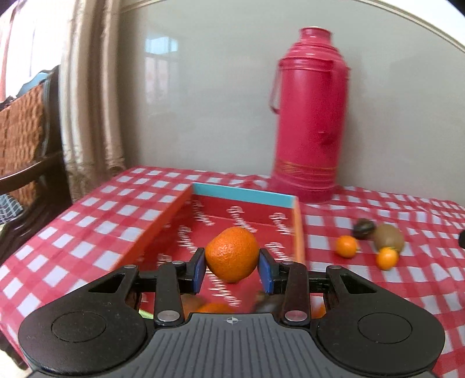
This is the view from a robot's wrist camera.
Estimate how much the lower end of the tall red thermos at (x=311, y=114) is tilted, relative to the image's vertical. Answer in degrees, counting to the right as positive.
-5

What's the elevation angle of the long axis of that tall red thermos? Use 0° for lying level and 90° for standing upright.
90°

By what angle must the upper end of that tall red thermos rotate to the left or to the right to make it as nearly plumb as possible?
0°

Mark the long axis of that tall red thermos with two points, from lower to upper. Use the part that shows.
(x=299, y=201) and (x=315, y=27)

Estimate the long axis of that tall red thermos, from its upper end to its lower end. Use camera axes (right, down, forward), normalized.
[-0.03, 0.91, 0.42]

